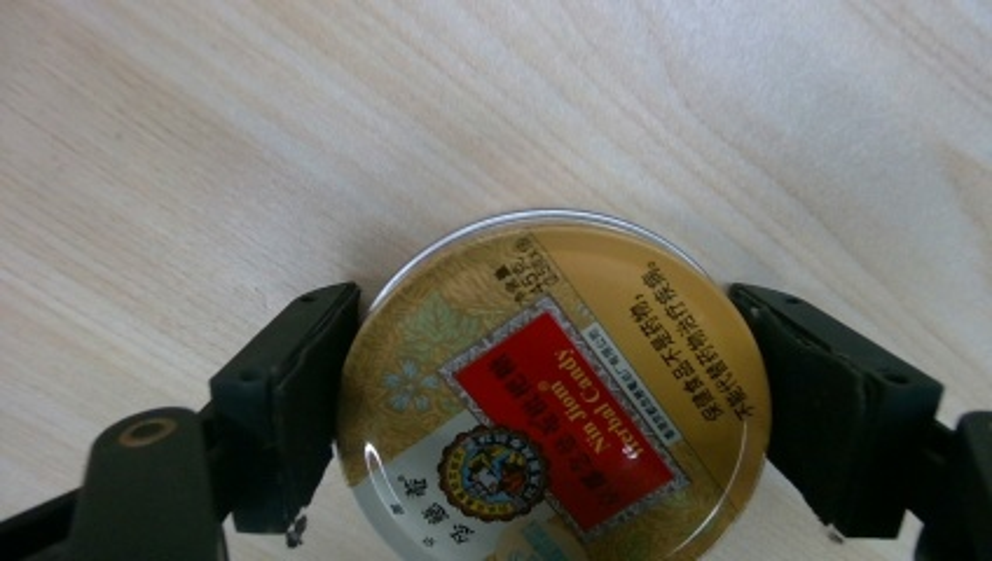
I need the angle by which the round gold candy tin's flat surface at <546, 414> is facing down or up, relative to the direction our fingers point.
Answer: up by 4 degrees
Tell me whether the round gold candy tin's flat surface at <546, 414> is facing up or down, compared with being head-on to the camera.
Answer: down
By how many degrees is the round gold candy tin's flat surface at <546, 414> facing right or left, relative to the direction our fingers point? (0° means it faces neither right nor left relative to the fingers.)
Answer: left by 1 degree
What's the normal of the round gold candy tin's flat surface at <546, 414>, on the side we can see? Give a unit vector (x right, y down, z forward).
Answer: (-0.01, 0.25, -0.97)
